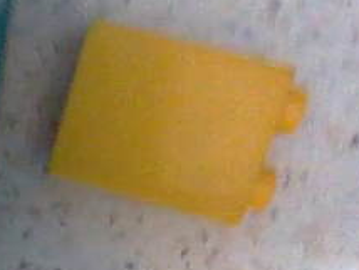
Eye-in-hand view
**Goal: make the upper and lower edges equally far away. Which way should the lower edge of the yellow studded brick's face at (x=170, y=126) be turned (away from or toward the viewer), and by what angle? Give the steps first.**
Normal (right, down, forward): x=0.11, y=0.10, z=-0.99
Result: turn it toward the viewer by 5°

